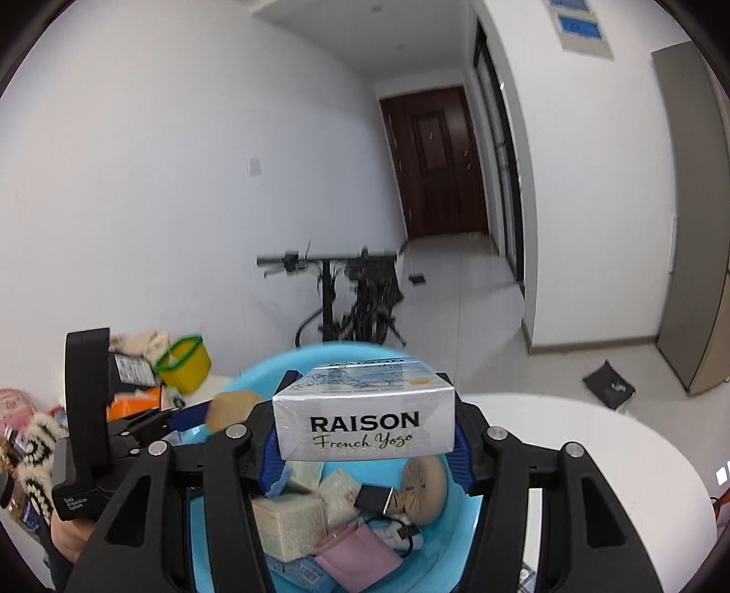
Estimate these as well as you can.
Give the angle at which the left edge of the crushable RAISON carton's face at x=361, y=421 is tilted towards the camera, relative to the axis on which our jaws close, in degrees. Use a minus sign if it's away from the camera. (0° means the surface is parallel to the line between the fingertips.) 1
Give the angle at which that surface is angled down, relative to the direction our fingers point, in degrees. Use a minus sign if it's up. -16
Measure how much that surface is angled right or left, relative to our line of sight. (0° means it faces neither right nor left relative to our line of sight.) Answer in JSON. {"direction": "right", "degrees": 1}
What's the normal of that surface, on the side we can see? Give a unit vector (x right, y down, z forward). x=0.03, y=-0.06, z=-1.00
